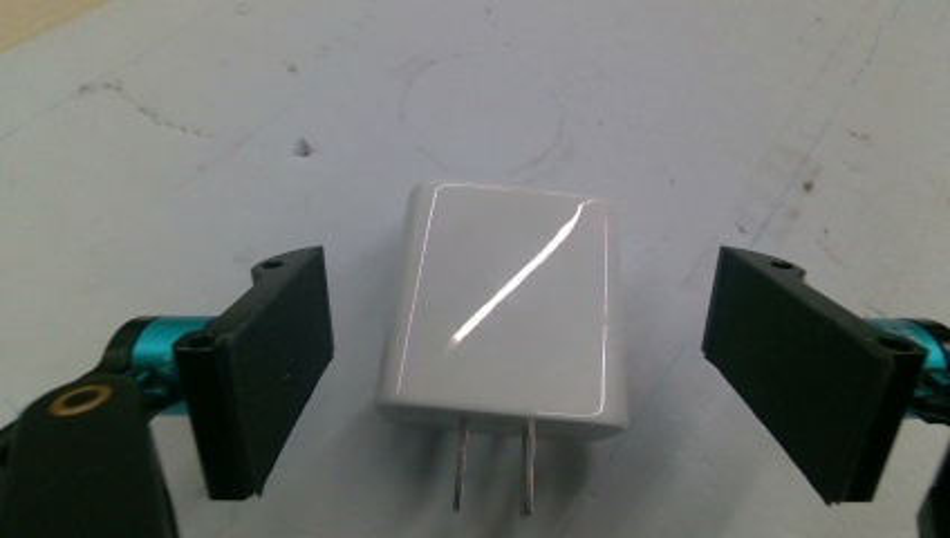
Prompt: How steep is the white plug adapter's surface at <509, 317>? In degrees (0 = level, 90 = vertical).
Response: 2 degrees

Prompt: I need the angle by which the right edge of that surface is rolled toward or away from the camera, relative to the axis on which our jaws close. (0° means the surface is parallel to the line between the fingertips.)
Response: 3 degrees away from the camera

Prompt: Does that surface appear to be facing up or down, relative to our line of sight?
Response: Up

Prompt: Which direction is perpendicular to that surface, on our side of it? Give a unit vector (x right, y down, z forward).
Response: x=0.05, y=-0.42, z=-0.90

